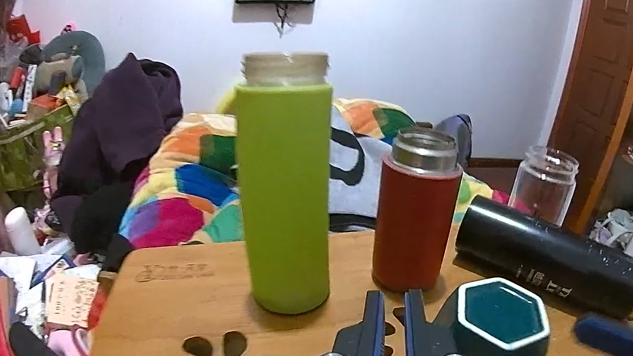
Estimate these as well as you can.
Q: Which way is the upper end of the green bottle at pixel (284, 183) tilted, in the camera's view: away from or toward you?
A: Toward me.
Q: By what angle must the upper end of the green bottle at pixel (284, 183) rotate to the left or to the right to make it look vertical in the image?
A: Turn it 1 degree to the right.
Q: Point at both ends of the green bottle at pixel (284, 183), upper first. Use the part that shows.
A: (288, 53) and (294, 314)
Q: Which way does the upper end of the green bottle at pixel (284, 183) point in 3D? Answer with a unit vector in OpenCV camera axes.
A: (0.02, -0.93, -0.37)
